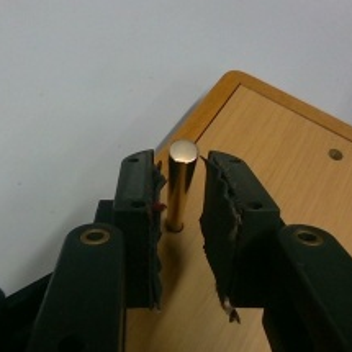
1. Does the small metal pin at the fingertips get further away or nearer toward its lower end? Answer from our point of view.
Further away.
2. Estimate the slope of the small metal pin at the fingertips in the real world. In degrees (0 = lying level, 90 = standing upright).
79°.
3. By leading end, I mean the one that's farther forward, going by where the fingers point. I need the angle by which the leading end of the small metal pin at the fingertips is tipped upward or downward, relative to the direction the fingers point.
60° down.
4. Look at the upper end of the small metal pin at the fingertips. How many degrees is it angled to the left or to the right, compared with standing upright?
6° left.
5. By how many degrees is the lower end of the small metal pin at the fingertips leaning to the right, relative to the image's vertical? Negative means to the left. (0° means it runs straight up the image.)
-9
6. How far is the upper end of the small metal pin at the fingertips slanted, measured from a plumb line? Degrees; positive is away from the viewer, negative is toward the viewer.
10
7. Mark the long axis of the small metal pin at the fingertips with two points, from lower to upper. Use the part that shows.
(171, 232) and (185, 140)
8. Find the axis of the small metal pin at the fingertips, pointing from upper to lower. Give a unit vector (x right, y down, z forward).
x=-0.10, y=0.66, z=0.74
